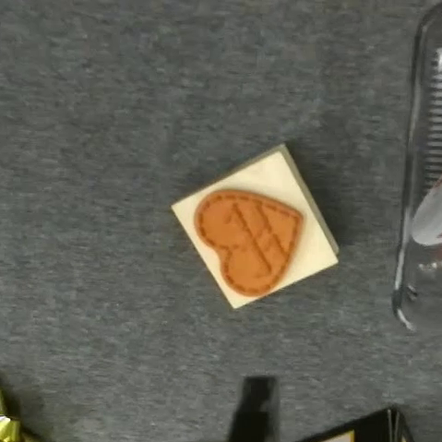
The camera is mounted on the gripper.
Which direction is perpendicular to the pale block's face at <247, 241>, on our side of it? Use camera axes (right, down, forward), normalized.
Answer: (-0.19, 0.29, -0.94)
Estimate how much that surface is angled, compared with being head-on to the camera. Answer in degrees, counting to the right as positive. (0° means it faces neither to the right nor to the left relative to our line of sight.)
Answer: -9
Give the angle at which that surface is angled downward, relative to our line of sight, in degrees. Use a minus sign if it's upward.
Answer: 19
